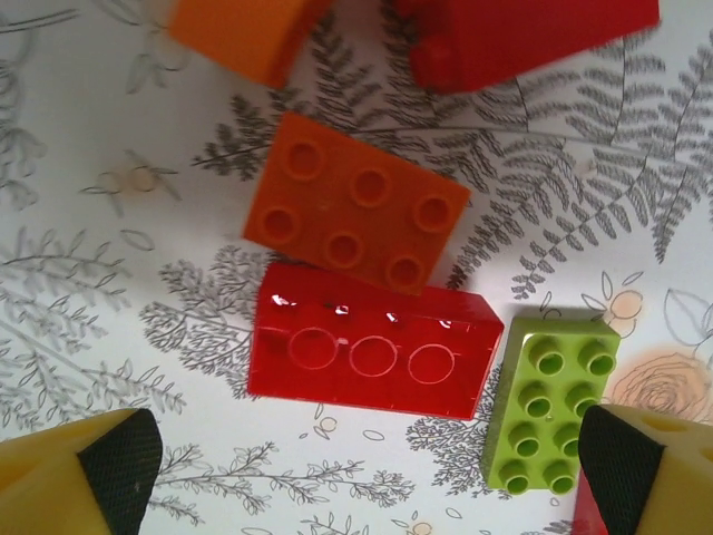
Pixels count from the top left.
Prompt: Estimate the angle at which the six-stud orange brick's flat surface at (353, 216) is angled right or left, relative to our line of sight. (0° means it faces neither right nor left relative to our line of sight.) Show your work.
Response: Normal (right, down, forward): x=0.05, y=0.33, z=-0.94
Result: 3 deg right

